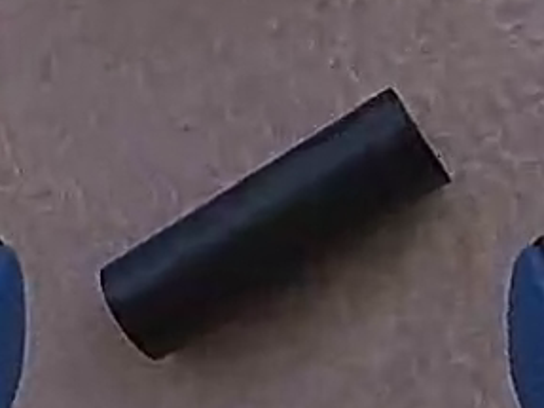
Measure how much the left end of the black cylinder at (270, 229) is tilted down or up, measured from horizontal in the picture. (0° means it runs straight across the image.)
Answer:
down by 32°
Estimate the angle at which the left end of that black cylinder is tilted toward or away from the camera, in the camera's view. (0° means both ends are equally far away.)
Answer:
away from the camera by 8°
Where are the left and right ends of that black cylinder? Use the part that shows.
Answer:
(116, 324) and (422, 130)
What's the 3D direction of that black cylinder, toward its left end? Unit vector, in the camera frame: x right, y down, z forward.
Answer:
[-0.83, 0.54, 0.12]
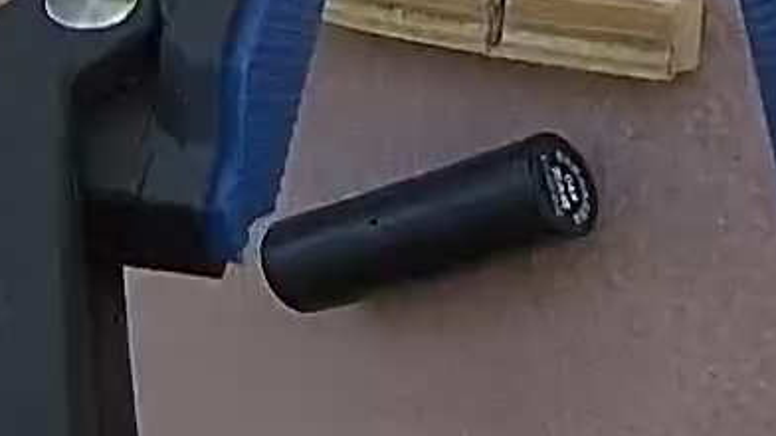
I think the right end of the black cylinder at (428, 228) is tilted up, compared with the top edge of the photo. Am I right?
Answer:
yes
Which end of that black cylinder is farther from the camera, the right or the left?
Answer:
the left end
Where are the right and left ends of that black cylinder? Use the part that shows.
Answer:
(590, 169) and (264, 278)
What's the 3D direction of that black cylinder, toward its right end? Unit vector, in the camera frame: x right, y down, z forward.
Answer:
[0.76, -0.28, -0.59]
